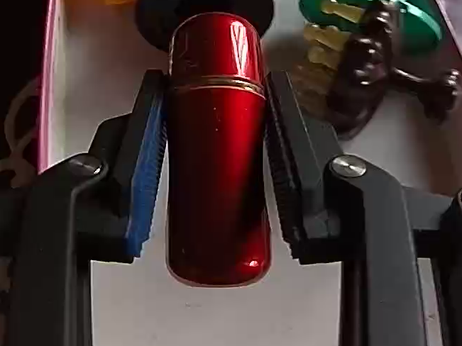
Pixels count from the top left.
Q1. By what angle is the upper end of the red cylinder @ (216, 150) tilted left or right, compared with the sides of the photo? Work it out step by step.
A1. Ends: upper (211, 12); lower (222, 285)
Result: 2° left

